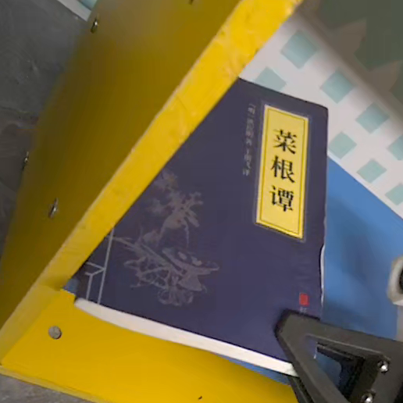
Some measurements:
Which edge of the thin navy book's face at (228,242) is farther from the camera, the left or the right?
the right edge
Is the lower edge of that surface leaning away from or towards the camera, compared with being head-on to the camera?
towards the camera
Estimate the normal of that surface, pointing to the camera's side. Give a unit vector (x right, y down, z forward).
(0.41, -0.50, -0.77)
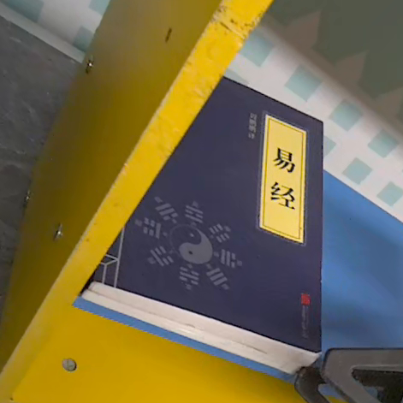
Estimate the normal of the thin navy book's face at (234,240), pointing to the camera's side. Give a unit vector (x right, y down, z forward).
(0.39, -0.60, -0.70)
